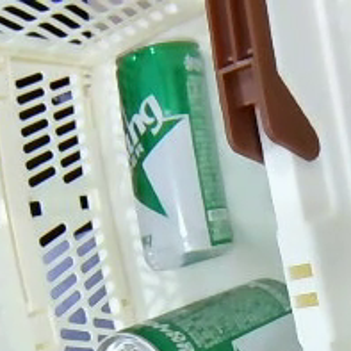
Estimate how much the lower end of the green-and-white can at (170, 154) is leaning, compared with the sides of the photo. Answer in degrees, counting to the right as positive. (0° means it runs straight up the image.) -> 10
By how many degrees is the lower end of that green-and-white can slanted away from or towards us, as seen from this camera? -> towards us by 6 degrees
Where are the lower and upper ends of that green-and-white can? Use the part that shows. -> (191, 263) and (153, 44)
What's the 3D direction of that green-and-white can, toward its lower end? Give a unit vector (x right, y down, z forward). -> (0.20, 0.98, -0.08)
